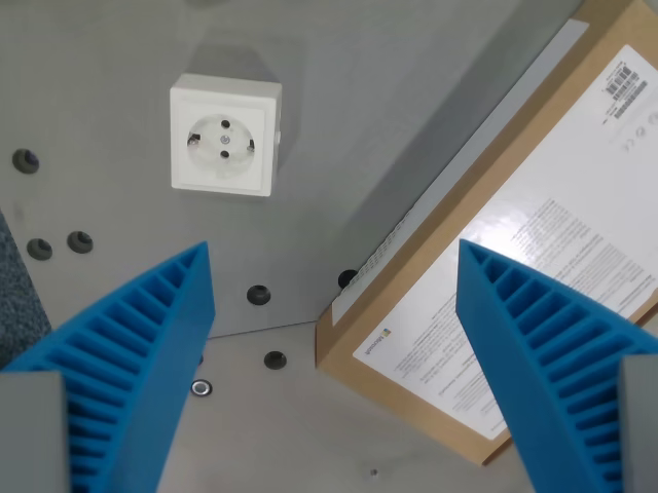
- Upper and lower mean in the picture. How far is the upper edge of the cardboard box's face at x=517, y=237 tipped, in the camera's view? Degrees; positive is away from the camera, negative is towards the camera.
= -24
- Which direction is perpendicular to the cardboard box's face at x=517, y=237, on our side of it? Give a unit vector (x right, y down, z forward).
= [-0.01, 0.41, -0.91]
